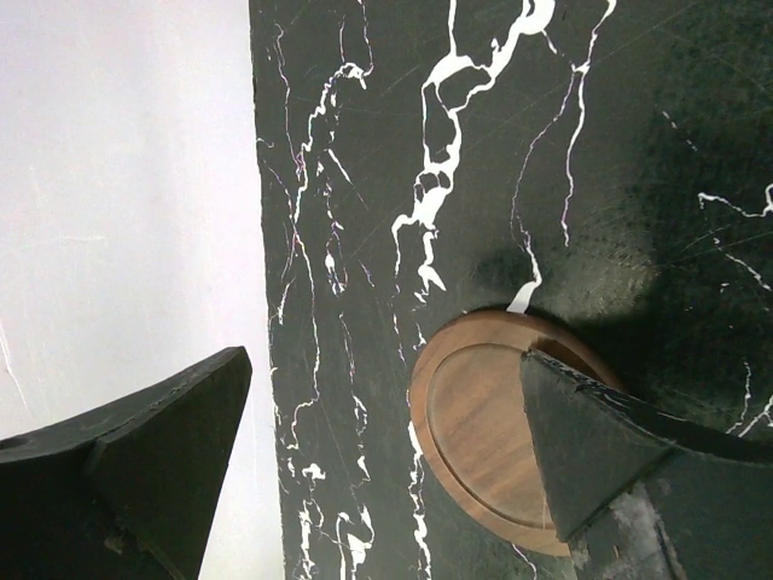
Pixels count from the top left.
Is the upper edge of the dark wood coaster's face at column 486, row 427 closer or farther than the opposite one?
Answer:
Closer.
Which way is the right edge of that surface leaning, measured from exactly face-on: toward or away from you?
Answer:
Toward me.
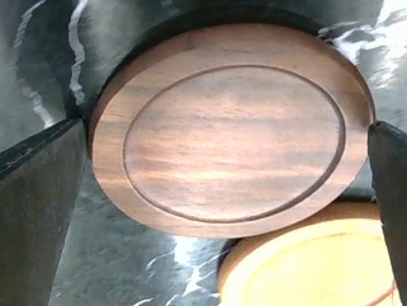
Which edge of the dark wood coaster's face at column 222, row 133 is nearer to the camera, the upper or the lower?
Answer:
The upper edge.
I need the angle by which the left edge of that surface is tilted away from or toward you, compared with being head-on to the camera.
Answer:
8 degrees toward me.
